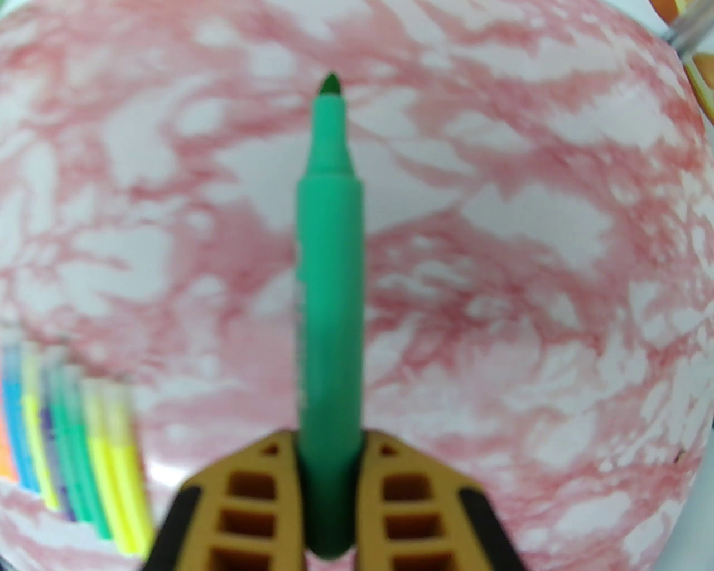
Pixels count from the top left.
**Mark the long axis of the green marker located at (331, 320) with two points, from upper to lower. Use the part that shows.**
(331, 74) and (332, 558)

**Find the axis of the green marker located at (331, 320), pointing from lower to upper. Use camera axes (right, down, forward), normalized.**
x=0.00, y=-1.00, z=-0.04

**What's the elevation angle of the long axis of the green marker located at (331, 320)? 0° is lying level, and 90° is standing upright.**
6 deg

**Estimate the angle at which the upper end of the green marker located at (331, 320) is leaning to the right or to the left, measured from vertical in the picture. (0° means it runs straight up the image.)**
0 deg

